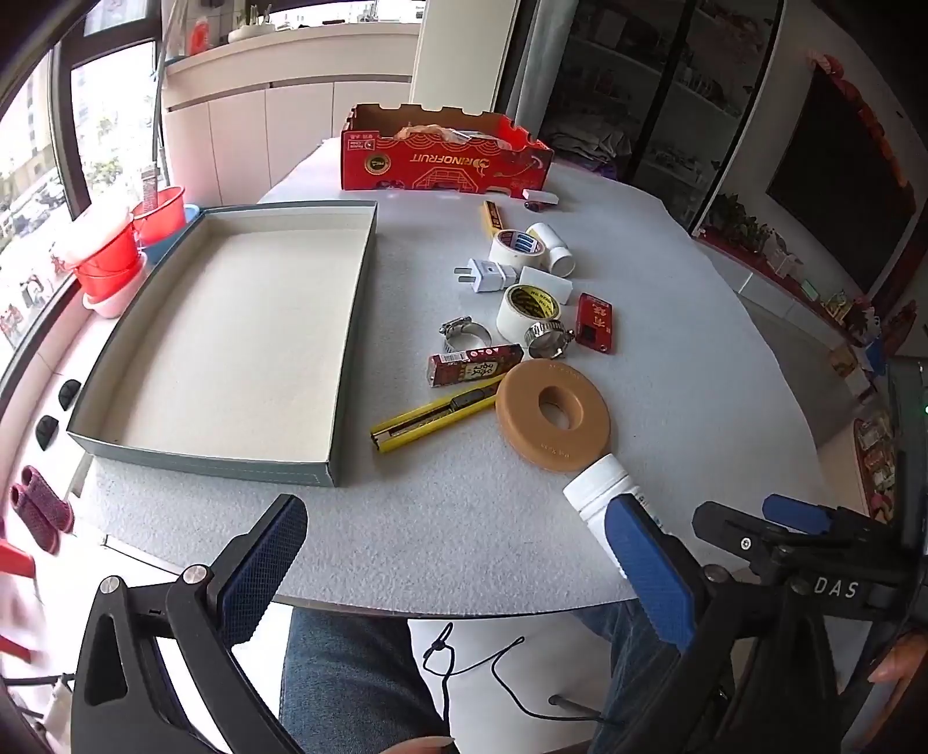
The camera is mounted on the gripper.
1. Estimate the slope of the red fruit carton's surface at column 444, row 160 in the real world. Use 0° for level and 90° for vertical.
90 degrees
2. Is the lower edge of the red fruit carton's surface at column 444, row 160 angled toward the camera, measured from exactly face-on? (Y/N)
N
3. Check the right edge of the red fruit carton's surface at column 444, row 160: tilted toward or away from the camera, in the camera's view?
Away from the camera
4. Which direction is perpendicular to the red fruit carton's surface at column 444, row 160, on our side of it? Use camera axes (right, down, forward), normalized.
(0.18, 0.81, -0.56)
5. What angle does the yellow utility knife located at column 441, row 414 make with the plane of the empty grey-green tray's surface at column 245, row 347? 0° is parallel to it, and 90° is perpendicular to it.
3 degrees
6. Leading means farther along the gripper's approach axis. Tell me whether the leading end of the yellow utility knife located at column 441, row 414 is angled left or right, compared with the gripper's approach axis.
Right
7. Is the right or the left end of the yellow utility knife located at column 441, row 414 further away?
The right end
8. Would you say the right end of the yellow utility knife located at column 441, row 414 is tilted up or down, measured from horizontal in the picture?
Up
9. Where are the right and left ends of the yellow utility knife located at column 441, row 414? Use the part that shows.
column 509, row 384 and column 372, row 443
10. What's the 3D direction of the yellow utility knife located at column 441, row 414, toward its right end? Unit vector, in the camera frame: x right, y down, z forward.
(0.85, -0.33, 0.41)
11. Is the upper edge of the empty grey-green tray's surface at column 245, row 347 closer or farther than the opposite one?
Farther
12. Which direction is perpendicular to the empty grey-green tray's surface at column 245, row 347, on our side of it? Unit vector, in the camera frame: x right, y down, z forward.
(0.21, -0.59, -0.78)
